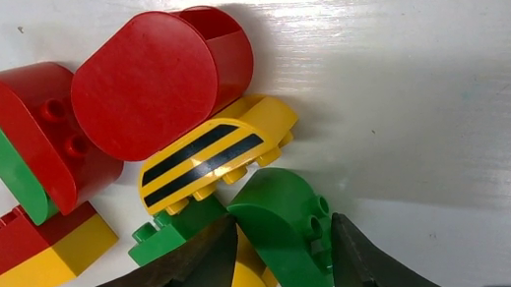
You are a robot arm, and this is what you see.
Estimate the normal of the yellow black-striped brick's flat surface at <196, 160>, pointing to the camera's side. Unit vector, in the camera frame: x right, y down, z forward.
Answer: (-0.33, 0.36, -0.87)
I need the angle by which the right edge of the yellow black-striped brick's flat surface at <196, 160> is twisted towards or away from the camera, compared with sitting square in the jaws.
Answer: 13 degrees towards.
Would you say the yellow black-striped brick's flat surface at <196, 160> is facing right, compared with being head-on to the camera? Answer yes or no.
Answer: No.
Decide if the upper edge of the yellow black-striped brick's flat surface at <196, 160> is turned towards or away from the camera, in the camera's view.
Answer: Towards.
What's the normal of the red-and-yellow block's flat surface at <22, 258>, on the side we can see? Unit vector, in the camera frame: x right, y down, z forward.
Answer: (-0.36, 0.35, -0.87)
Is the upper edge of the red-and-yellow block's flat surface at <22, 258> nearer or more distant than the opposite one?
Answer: Nearer.
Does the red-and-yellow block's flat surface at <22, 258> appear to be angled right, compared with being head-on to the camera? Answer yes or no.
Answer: No.
